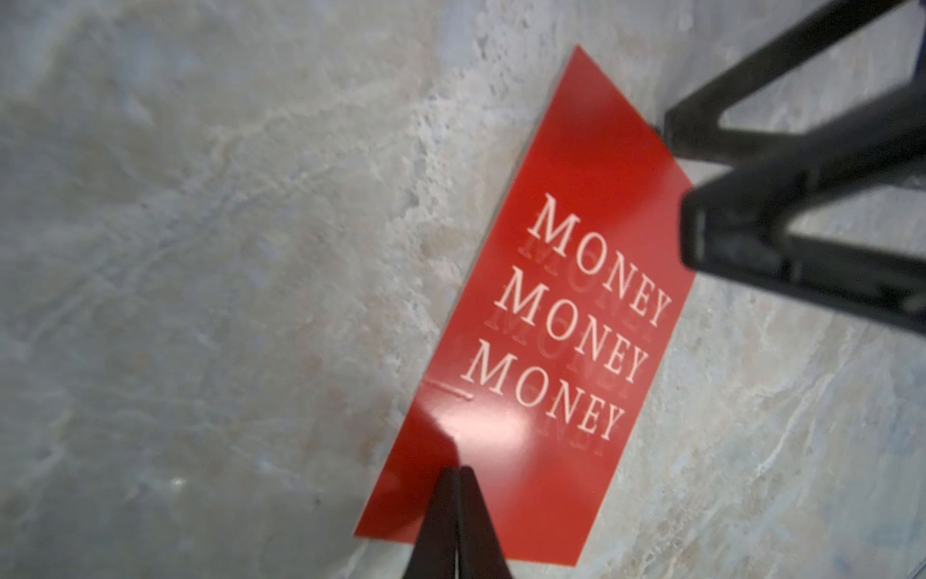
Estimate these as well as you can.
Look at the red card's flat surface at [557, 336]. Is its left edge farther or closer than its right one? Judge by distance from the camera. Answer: closer
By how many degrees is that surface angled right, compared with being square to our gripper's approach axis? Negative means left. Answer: 24
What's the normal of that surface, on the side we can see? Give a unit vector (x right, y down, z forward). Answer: x=0.41, y=0.13, z=-0.90
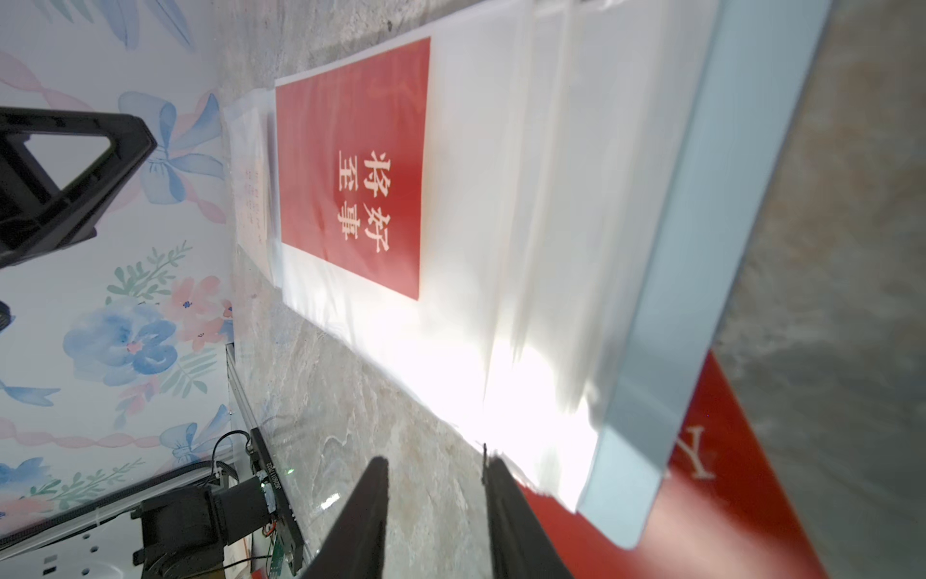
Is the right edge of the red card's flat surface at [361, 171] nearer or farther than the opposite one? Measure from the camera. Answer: nearer
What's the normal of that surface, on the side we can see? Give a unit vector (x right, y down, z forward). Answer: x=-0.64, y=0.15, z=-0.75
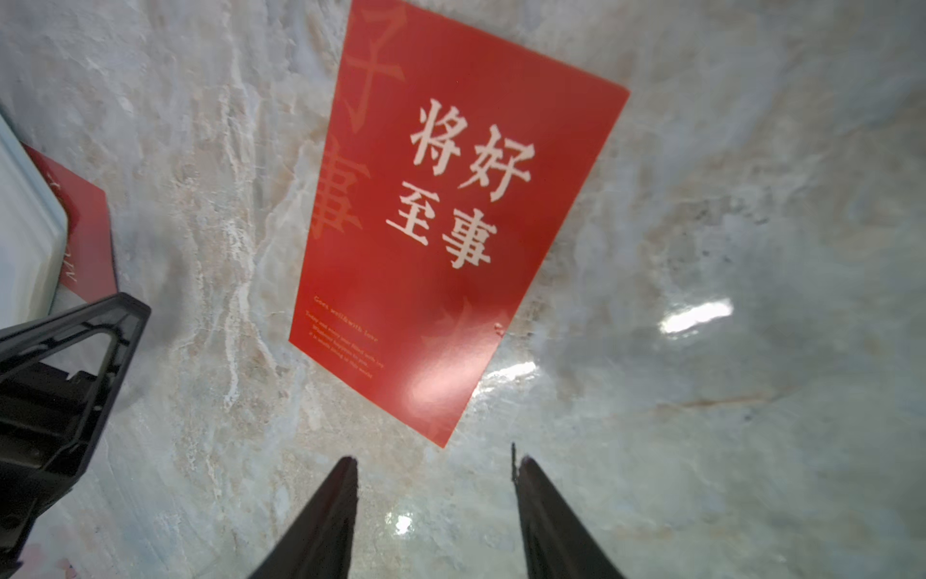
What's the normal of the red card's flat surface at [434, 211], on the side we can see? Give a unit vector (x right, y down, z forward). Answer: x=-0.30, y=0.29, z=-0.91
